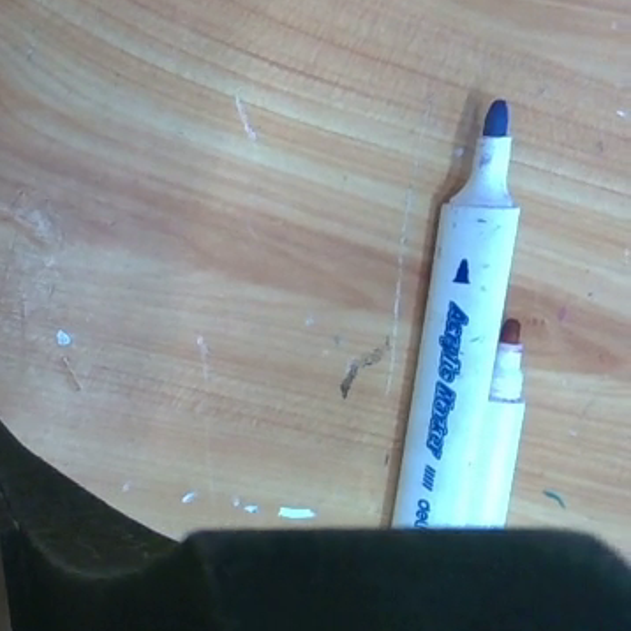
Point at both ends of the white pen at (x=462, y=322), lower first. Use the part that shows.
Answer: (x=423, y=534) and (x=502, y=101)
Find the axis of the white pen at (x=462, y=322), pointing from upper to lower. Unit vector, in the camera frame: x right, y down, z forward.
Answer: x=-0.12, y=0.97, z=0.19
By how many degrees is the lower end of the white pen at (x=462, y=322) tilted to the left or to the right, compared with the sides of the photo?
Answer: Left by 10 degrees.
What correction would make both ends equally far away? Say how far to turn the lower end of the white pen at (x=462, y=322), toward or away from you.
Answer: Turn it toward me by 11 degrees.
